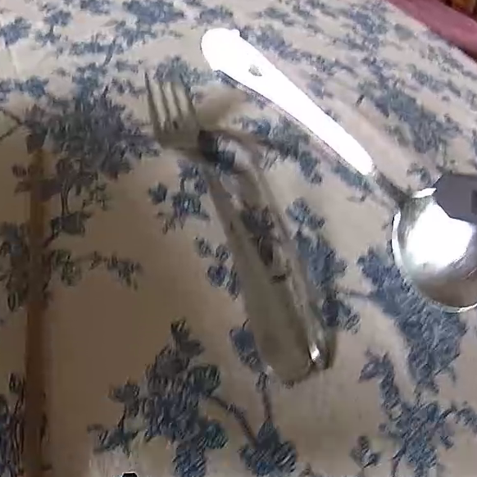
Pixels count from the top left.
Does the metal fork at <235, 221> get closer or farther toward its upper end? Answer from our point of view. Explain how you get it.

Ends: upper <148, 73>; lower <307, 376>
Axis, lower to upper (right, down, forward): (-0.35, -0.71, 0.61)
Result: Farther.

